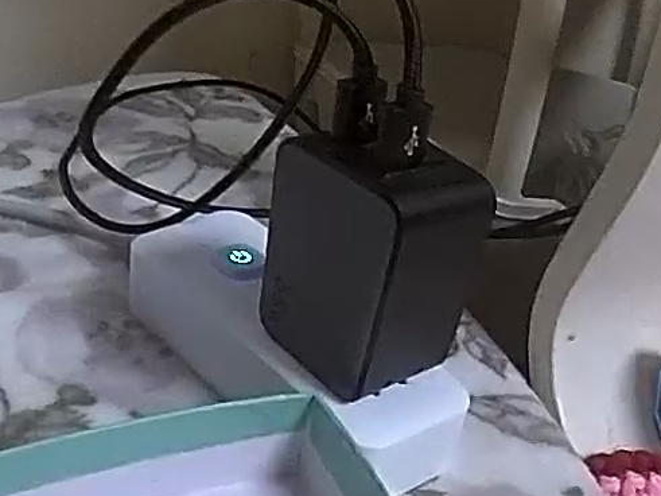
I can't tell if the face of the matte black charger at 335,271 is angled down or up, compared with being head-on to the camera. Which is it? down
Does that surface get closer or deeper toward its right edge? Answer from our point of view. closer
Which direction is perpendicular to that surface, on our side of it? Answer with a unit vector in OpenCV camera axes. (-0.71, 0.27, -0.65)
